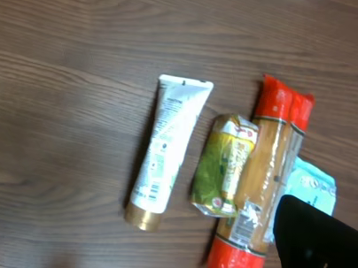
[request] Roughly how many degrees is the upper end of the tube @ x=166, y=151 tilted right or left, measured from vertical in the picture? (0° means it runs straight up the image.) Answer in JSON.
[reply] {"direction": "right", "degrees": 17}
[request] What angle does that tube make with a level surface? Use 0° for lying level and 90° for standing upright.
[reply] 3°
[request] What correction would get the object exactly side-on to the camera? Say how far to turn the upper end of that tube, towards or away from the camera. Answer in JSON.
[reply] {"turn": "towards", "degrees": 3}
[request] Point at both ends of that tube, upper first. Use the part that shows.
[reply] x=189, y=76 and x=141, y=229
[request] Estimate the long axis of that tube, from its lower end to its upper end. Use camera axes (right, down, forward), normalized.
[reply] [0.29, -0.95, 0.12]
